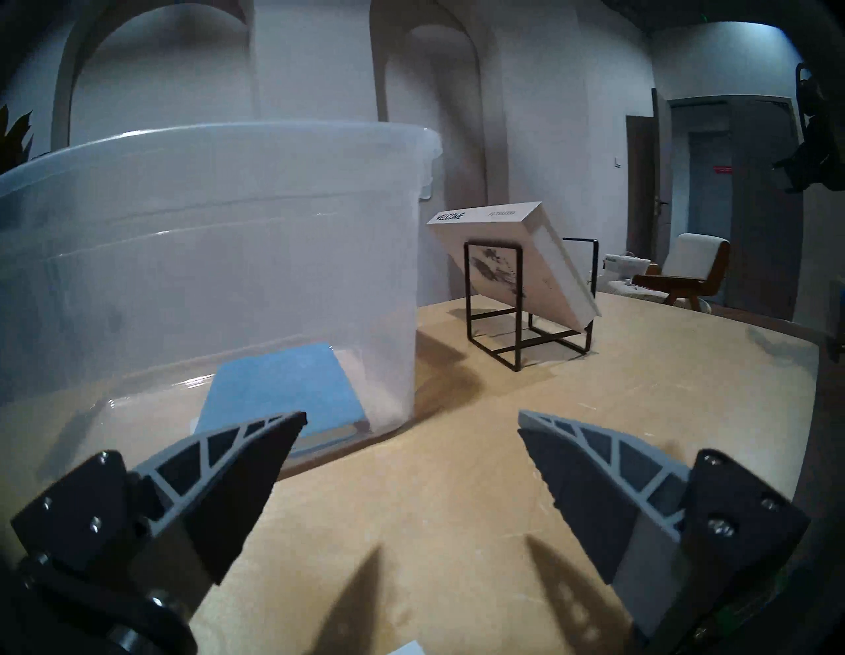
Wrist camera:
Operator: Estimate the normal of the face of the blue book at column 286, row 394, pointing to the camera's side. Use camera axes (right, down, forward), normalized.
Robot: (0.52, 0.32, -0.79)
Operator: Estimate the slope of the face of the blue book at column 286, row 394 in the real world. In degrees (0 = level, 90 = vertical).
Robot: 85°
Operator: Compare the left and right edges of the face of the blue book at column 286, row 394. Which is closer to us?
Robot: Left
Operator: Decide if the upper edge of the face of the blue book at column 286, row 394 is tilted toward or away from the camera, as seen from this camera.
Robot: Toward
